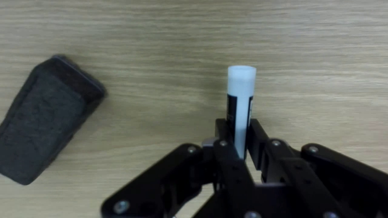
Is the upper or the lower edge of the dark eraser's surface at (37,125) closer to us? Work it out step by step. Normal (right, down, forward): (-0.02, 0.44, -0.90)
Result: the upper edge
